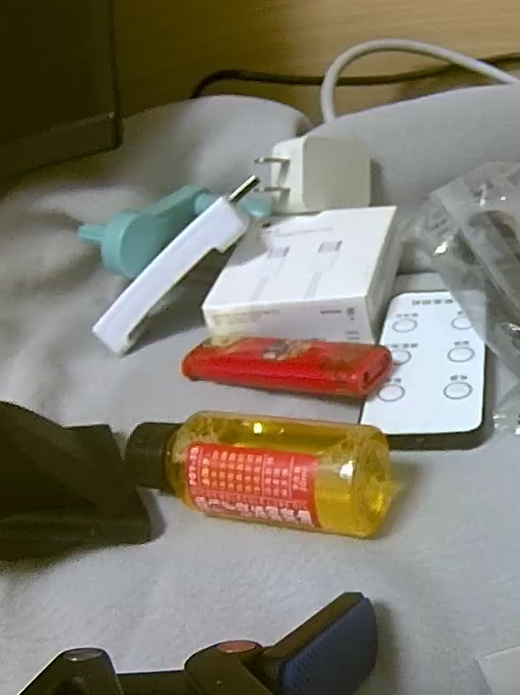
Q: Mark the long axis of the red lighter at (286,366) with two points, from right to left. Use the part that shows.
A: (390,372) and (182,359)
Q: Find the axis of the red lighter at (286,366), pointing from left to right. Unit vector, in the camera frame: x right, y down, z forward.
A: [0.83, 0.05, -0.56]
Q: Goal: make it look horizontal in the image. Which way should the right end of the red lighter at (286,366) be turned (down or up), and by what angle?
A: turn it 4 degrees up
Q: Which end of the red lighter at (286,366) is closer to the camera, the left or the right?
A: right
